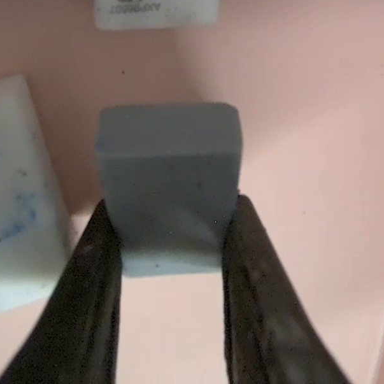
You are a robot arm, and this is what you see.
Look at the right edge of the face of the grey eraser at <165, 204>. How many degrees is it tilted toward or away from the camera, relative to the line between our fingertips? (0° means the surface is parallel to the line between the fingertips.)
Away by 2 deg.

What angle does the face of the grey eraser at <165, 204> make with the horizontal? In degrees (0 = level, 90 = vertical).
13 deg.

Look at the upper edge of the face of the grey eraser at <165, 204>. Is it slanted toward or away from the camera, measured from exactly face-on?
Toward.

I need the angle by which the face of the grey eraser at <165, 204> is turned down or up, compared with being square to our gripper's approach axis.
0 deg.

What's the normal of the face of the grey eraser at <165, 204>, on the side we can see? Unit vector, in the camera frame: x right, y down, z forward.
(0.06, 0.78, -0.63)

